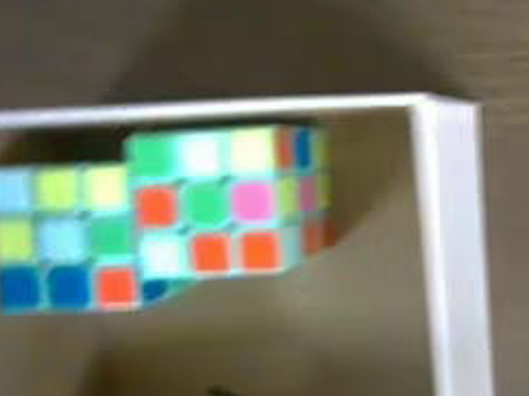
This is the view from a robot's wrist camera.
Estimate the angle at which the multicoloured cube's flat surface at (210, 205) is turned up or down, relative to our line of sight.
Down by 7°
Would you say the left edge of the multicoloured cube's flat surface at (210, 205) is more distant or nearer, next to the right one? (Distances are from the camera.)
More distant
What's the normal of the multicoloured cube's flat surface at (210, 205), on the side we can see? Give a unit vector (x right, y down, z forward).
(-0.41, 0.11, -0.90)
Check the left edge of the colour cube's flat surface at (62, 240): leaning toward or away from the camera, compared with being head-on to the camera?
Away
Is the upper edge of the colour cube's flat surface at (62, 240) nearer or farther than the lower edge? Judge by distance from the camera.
Nearer
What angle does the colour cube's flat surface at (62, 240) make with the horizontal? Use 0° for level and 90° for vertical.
0°
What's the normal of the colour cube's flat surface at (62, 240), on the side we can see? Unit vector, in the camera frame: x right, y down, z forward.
(-0.41, 0.11, -0.91)
